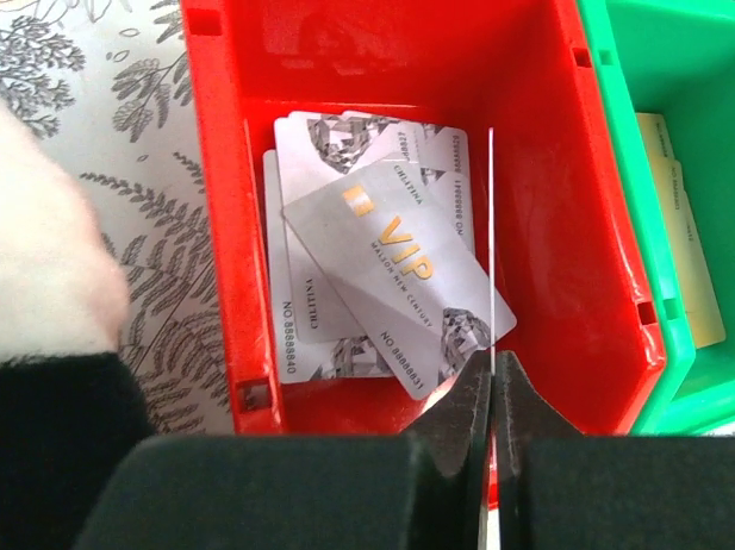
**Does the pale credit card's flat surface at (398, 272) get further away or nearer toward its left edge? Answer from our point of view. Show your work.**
Normal (right, down, forward): x=0.17, y=-0.25, z=-0.95
Result: Nearer

